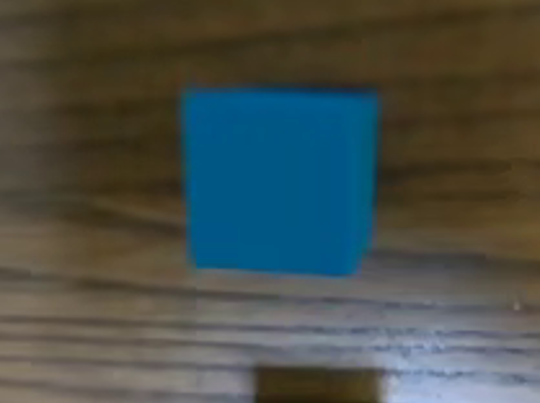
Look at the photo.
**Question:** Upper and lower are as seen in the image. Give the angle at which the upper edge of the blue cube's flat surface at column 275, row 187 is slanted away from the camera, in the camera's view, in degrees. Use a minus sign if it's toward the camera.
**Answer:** -4

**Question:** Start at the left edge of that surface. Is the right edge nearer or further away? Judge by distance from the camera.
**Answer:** Nearer

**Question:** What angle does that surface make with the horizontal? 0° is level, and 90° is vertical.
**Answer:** 2 degrees

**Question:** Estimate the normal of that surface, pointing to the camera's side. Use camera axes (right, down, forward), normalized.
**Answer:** (-0.23, 0.08, -0.97)

